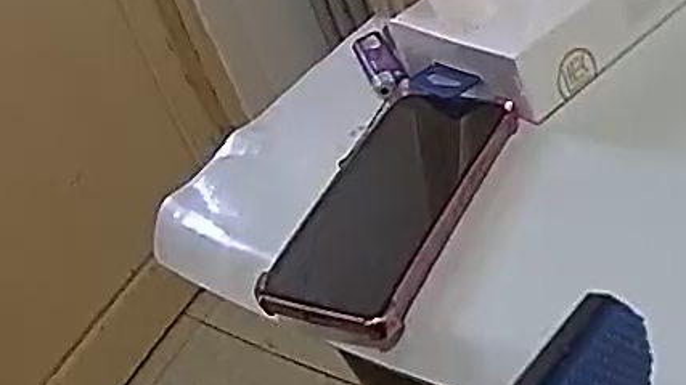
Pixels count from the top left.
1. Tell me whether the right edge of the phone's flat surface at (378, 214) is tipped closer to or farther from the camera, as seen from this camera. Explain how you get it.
Normal (right, down, forward): (-0.36, -0.78, -0.52)
Result: closer to the camera
